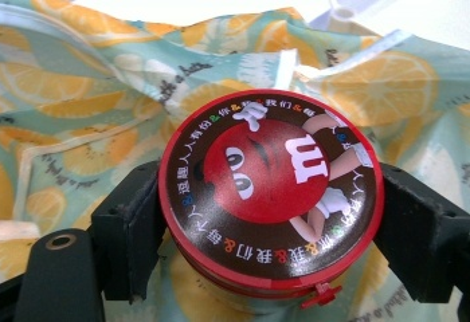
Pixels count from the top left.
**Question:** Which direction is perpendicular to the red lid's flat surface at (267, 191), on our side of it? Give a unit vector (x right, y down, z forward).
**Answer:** x=-0.02, y=-0.51, z=-0.86

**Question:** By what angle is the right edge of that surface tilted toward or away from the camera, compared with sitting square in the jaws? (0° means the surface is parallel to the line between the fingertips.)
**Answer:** Toward by 1°.

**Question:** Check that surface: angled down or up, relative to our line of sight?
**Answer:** Up.

